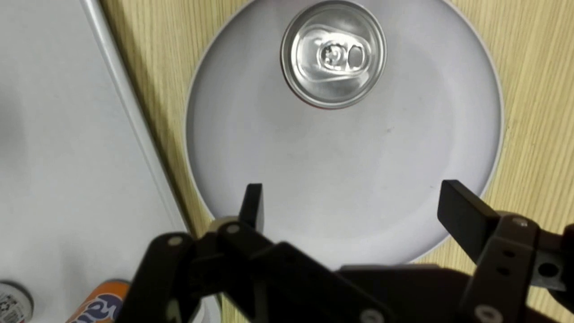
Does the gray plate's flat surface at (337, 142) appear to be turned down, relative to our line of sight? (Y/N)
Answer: Y
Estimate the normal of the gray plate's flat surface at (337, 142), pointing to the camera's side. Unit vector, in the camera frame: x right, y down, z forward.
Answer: [-0.04, 0.30, -0.95]
